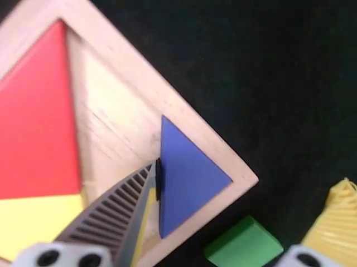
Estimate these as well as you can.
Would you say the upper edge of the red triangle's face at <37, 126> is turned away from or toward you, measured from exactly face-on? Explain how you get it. Normal (right, down, forward): [0.23, 0.38, -0.90]
Result: Toward me.
